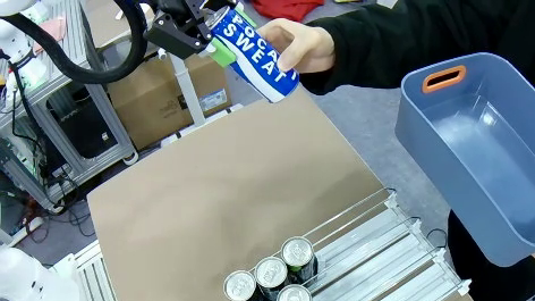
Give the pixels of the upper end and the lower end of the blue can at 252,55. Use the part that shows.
221,12 and 283,98
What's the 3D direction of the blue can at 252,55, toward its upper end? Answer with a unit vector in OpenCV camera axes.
[-0.54, -0.66, -0.52]
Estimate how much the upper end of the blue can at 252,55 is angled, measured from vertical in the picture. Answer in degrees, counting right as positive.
-36
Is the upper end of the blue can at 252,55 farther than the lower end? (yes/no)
No
